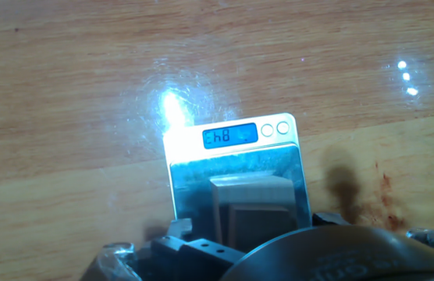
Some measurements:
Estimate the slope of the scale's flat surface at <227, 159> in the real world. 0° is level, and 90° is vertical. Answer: 5 degrees.
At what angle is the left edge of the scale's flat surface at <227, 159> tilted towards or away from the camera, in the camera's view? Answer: Towards by 5 degrees.
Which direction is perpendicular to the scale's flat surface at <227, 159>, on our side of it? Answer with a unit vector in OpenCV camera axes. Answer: (0.06, -0.12, -0.99)
